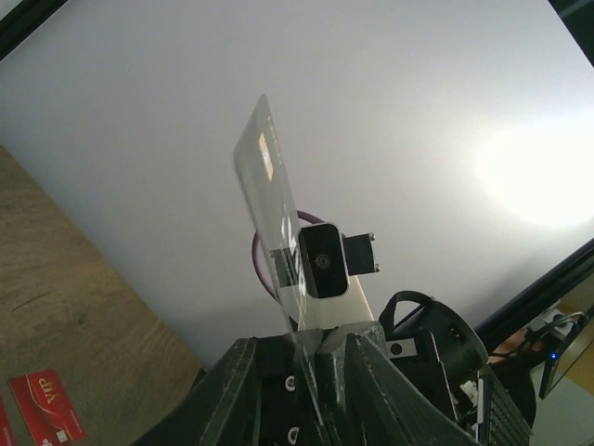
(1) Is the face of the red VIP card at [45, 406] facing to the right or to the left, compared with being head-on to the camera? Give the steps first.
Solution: Normal (right, down, forward): [0.77, -0.63, -0.05]
Result: right
